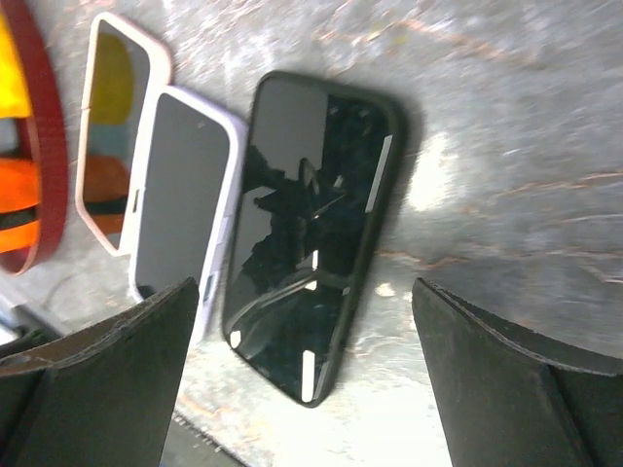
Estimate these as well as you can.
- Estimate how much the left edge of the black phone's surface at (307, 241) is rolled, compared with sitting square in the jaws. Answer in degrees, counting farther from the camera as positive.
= 37
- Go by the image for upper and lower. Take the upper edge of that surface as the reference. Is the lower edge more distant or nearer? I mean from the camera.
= More distant.
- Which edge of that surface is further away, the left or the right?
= The left edge.
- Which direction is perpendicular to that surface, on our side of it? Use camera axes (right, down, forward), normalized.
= [-0.59, 0.20, -0.78]
